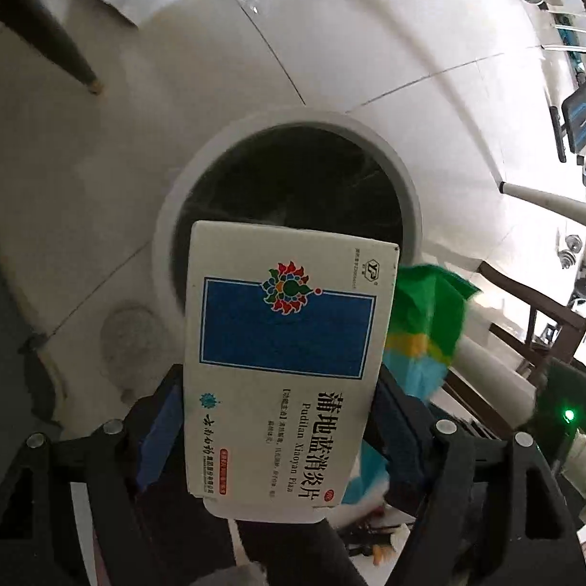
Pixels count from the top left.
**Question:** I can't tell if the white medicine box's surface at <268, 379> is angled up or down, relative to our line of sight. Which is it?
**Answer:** down

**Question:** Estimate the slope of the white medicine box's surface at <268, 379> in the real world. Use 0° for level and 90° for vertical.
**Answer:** 25 degrees

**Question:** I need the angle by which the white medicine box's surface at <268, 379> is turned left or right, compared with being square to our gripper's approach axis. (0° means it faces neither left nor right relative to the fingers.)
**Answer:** 1 degree left

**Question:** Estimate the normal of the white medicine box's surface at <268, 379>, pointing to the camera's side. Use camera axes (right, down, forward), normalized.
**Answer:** (0.05, 0.16, -0.99)

